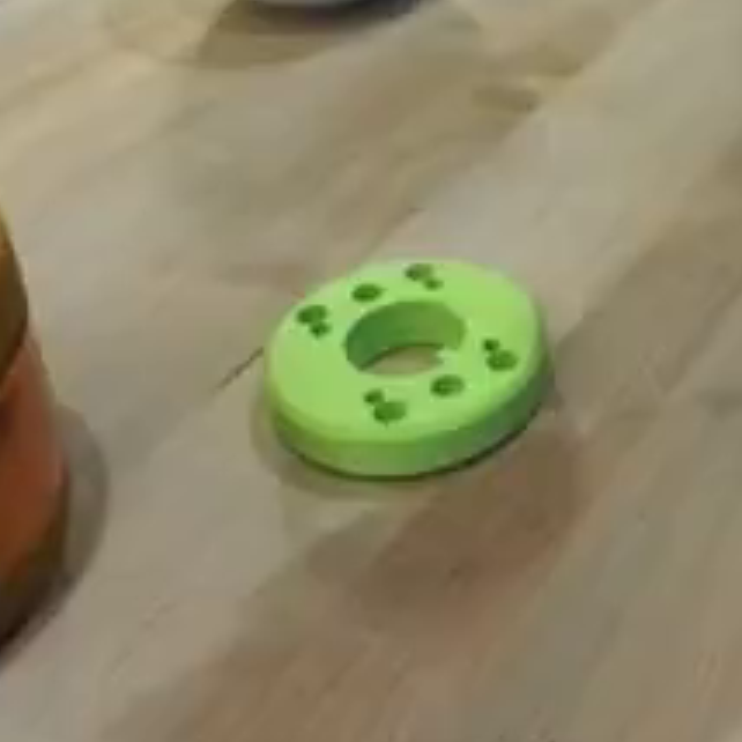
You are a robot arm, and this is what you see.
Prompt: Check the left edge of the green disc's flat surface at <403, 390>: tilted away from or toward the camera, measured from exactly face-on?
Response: Away

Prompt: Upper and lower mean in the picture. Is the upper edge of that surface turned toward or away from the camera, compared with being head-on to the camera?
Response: Away

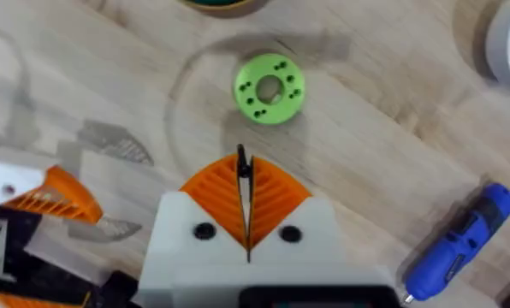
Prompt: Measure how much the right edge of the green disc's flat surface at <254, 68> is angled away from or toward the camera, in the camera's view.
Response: 5° away

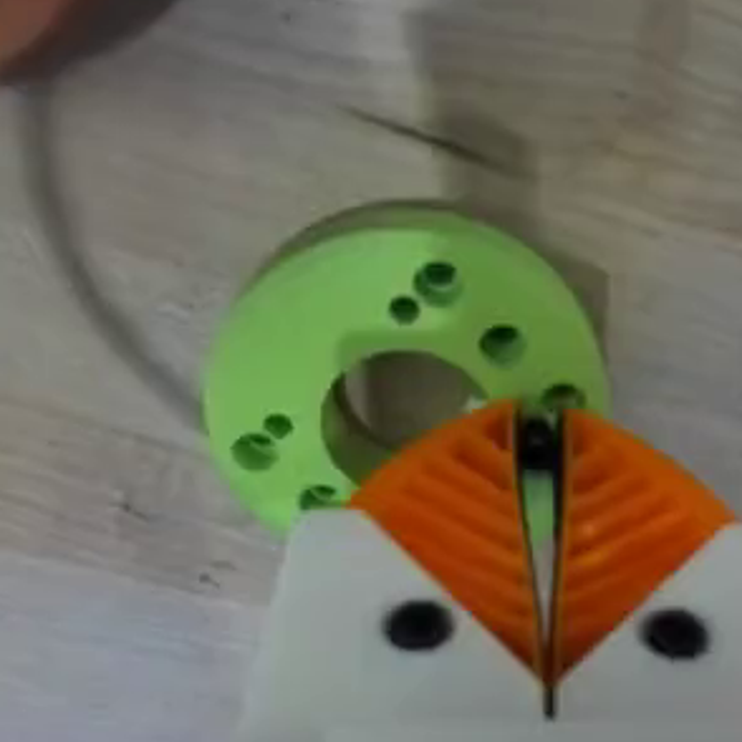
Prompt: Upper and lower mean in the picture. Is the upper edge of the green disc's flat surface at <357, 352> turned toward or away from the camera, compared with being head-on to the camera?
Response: Toward

